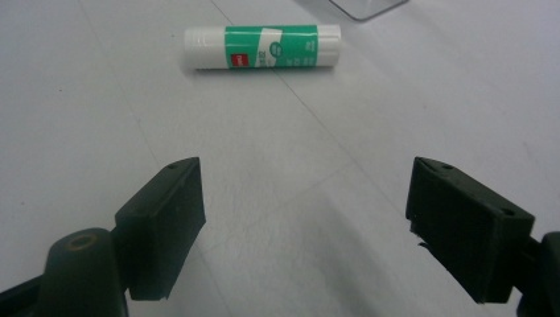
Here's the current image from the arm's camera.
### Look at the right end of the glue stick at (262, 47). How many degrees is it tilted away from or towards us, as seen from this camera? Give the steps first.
Ends: right (339, 46); left (184, 49)
Axis, left to right (right, down, forward): [1.00, -0.01, -0.01]
Result: Towards us by 4 degrees.

